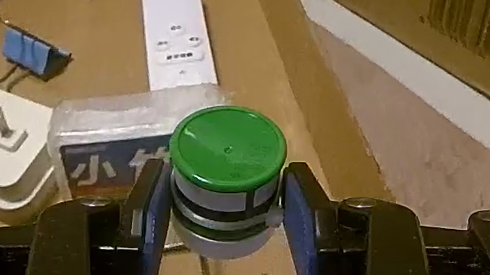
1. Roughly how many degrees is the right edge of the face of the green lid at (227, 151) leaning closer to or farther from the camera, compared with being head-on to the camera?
2° farther
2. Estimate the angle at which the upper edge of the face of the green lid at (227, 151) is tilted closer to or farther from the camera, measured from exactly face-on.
44° farther
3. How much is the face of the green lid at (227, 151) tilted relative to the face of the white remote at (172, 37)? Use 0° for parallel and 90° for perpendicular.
9°
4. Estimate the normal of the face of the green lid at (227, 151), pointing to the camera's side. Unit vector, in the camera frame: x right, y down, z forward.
(0.05, -0.71, -0.71)
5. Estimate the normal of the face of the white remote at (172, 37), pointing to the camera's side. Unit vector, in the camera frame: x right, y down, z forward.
(-0.02, -0.61, -0.79)
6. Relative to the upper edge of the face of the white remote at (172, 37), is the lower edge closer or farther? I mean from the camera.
closer
